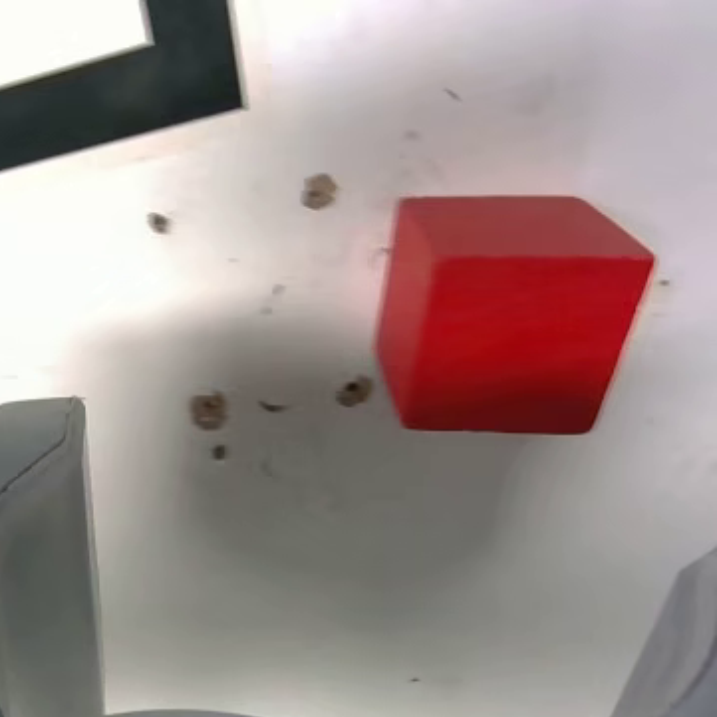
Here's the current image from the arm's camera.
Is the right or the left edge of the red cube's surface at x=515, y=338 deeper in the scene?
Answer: the right edge
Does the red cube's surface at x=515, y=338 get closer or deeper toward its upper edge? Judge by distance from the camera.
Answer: closer
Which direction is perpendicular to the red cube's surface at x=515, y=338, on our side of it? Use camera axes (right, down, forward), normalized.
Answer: (0.12, 0.45, -0.88)
